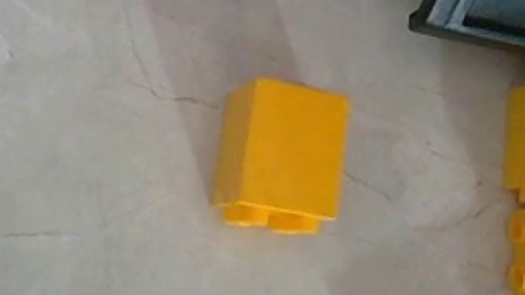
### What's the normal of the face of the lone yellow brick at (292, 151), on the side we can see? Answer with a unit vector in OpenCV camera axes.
[0.31, -0.10, -0.95]

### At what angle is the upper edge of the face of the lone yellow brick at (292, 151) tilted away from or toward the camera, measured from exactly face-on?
away by 6°

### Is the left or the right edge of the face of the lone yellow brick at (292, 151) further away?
right

